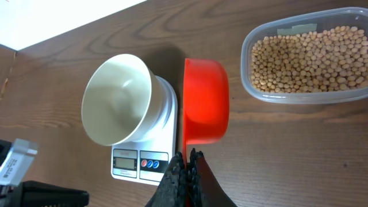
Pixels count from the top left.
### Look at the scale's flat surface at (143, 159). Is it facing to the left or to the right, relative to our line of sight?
left

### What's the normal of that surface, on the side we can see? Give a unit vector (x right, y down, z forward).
[-0.44, -0.13, -0.89]

